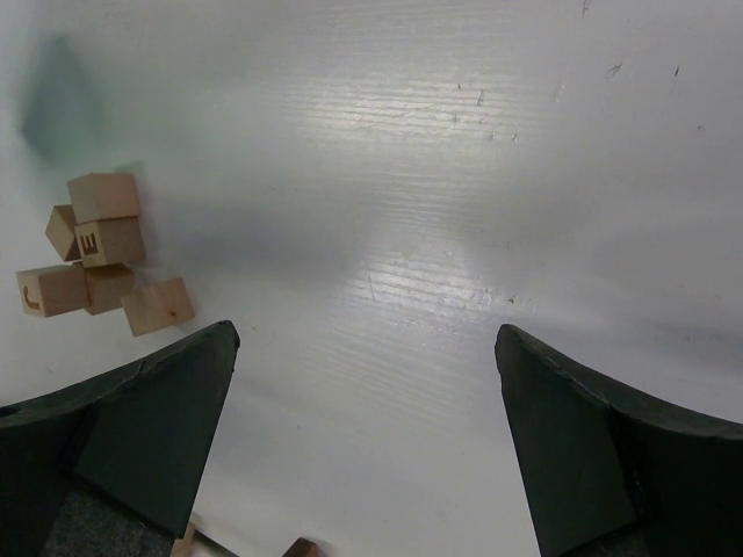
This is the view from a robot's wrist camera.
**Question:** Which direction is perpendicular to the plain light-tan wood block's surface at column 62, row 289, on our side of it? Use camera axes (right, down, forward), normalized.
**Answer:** [0.86, 0.06, -0.51]

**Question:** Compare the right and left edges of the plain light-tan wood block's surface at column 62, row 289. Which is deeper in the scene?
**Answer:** right

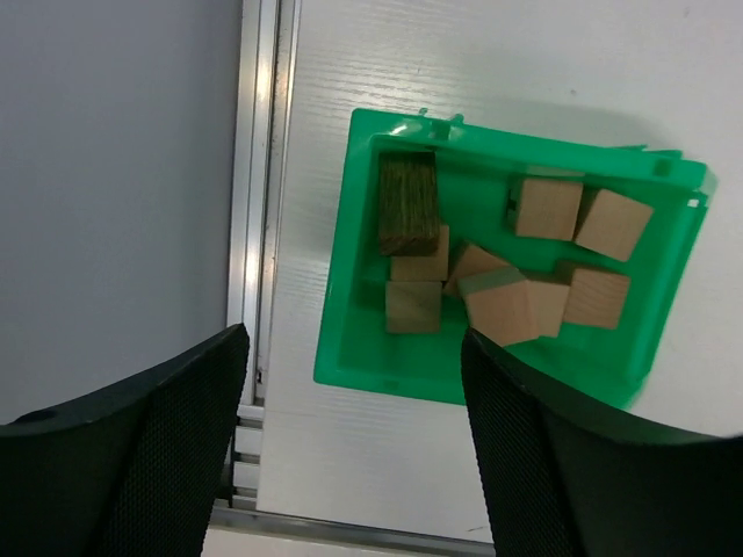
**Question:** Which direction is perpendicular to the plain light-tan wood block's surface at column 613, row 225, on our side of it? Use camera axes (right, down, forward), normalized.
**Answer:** [-0.03, 0.28, -0.96]

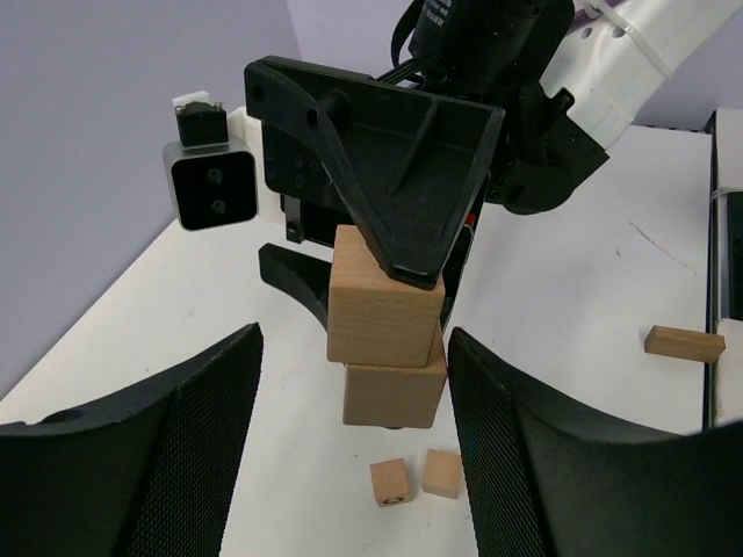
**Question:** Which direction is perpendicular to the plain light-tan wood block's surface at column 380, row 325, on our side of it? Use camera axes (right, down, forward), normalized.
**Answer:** [-0.04, 0.57, -0.82]

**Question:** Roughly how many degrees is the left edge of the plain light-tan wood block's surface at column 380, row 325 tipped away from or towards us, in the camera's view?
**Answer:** 2 degrees away

